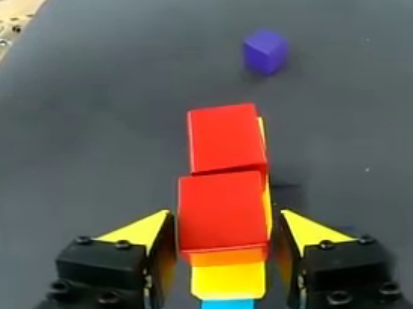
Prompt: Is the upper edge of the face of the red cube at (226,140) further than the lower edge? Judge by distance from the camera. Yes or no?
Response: Yes.

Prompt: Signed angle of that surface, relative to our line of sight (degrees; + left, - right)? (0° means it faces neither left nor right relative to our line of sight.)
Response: 5

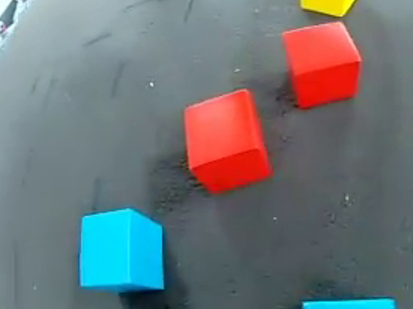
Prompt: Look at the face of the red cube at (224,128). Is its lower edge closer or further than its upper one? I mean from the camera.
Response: Closer.

